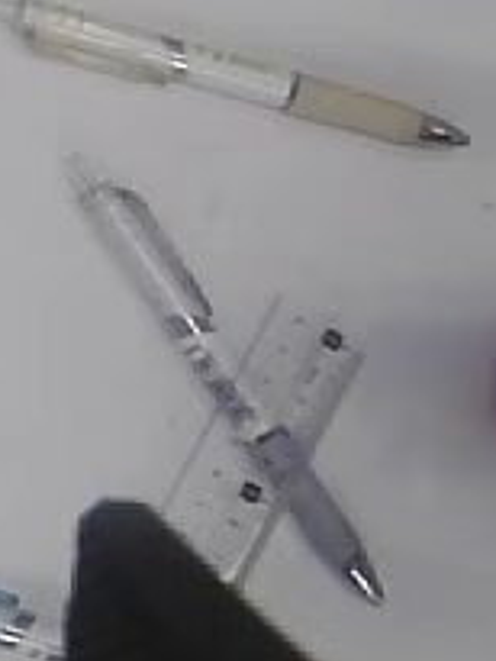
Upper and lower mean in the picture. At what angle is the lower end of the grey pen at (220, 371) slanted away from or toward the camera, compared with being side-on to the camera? 5 degrees away
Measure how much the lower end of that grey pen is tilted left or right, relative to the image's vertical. 33 degrees right
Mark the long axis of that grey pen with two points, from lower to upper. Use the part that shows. (373, 607) and (80, 154)
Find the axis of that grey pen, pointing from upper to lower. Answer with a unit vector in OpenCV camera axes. x=0.52, y=0.85, z=0.07
